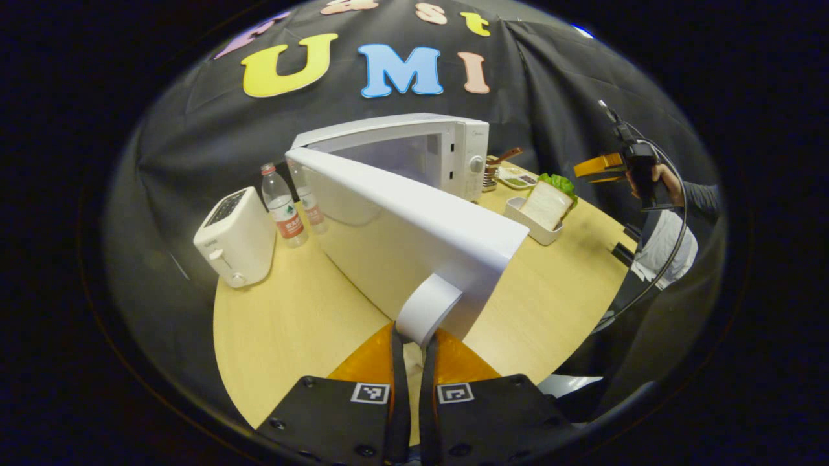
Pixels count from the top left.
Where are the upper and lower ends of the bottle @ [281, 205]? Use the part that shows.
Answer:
[265, 164] and [300, 245]
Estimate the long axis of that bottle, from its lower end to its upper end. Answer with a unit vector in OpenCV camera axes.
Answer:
(-0.13, -0.84, -0.53)
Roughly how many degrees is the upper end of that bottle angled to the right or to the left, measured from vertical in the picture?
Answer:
to the left by 23 deg
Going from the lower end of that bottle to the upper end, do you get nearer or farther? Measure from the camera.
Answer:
nearer
